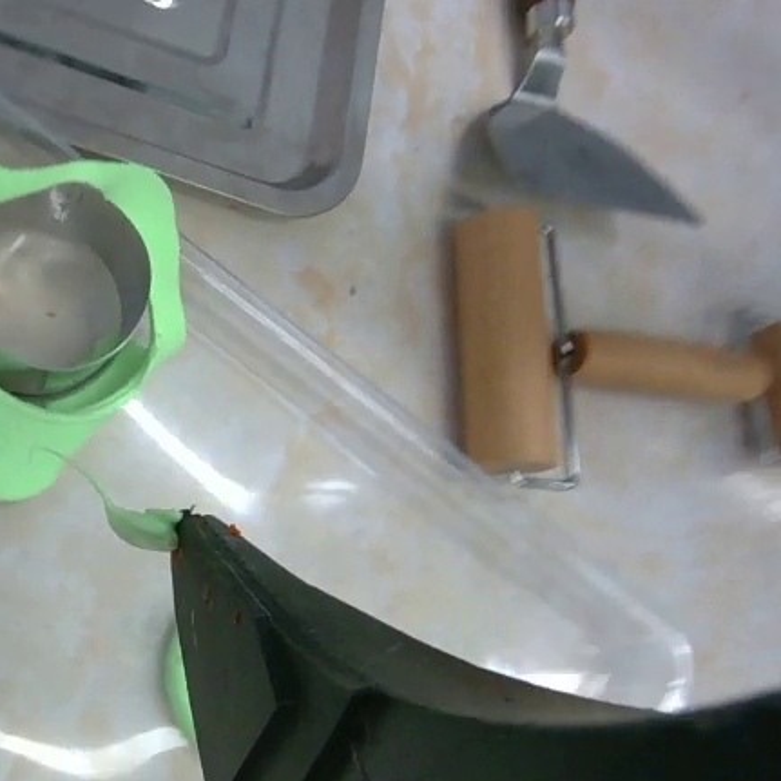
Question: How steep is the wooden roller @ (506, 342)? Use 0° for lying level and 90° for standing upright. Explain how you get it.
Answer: Ends: upper (499, 209); lower (512, 472)
Axis, lower to upper (right, down, forward): [-0.03, -0.97, 0.26]
Up: [0.59, -0.23, -0.77]
Result: 1°

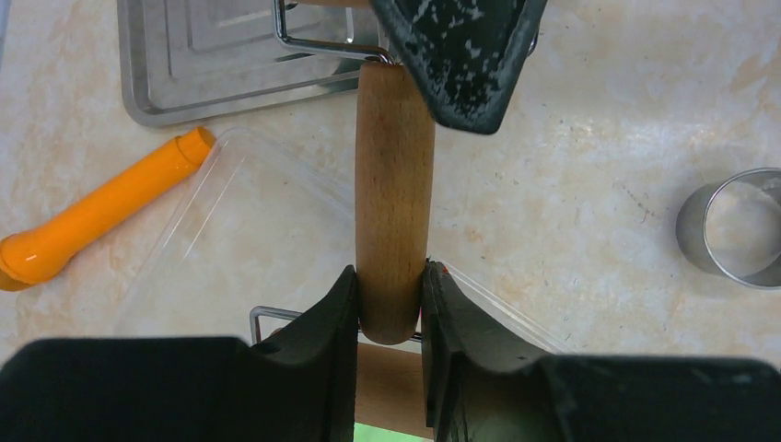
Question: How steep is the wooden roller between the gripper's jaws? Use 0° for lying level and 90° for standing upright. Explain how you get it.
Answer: Ends: upper (393, 63); lower (389, 343)
Axis, lower to upper (right, down, forward): [0.01, -0.93, -0.38]
Up: [-0.22, -0.04, -0.97]
Result: 23°

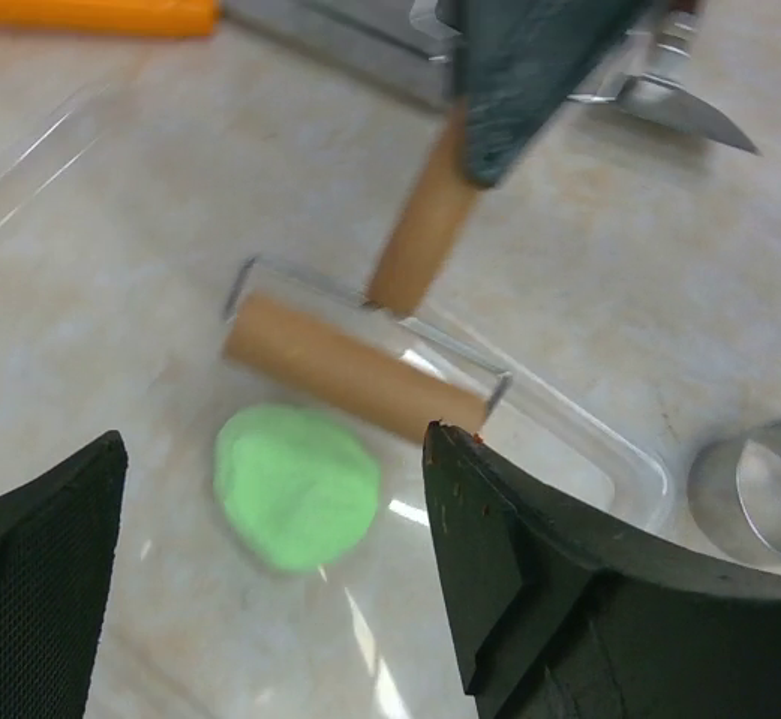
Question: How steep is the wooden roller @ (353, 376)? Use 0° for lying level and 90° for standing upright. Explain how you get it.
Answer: Ends: right (479, 433); left (232, 322)
Axis, left to right (right, down, forward): [0.91, 0.41, 0.04]
Up: [0.23, -0.33, -0.92]
Result: 2°

